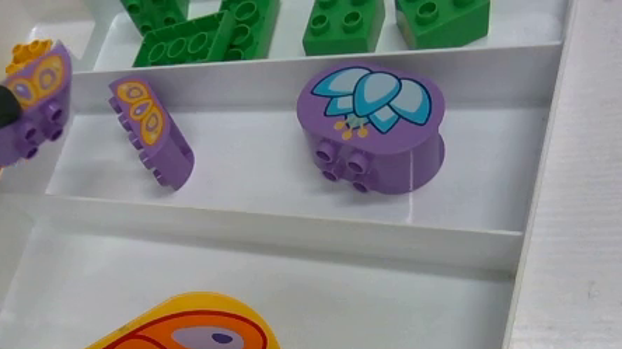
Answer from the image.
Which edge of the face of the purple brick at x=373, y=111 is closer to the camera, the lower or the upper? Lower.
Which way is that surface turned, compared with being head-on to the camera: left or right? Left.
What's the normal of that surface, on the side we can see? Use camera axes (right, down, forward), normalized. [-0.23, -0.52, -0.82]
